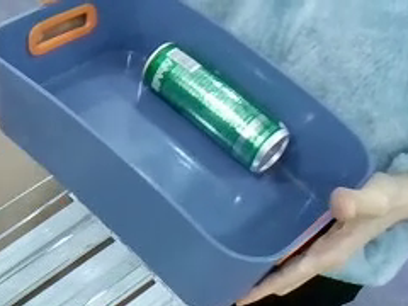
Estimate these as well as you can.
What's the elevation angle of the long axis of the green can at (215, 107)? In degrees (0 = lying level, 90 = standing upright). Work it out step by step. Ends: left (148, 58); right (279, 159)
Axis, right to left (right, down, forward): [-0.73, -0.61, 0.31]
Up: [0.20, -0.64, -0.74]
Result: 1°
